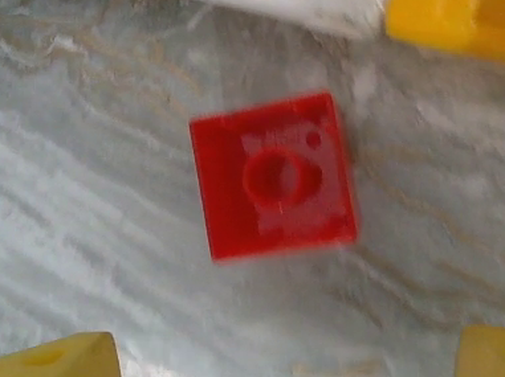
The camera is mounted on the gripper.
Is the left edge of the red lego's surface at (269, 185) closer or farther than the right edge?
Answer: farther
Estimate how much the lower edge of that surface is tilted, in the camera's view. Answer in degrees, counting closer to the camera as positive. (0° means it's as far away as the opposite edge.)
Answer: -3
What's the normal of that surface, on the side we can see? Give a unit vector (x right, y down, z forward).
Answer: x=-0.23, y=0.06, z=-0.97
